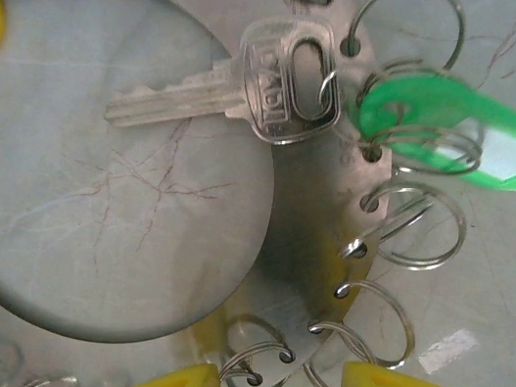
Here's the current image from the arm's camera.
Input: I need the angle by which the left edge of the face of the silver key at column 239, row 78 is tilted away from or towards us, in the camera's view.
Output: away from us by 6°
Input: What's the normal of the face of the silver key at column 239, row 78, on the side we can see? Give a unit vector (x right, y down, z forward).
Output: (-0.06, 0.13, -0.99)
